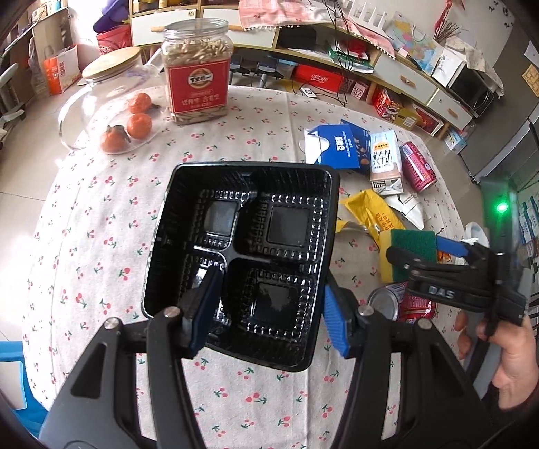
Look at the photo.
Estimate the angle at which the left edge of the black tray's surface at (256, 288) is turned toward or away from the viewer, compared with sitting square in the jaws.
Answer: Away from the viewer by 16 deg.
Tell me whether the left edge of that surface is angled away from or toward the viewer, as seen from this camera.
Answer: Away from the viewer.
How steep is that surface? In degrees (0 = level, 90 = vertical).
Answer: 26 deg.
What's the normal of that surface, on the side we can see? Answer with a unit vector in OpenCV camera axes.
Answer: [-0.25, -0.30, -0.92]
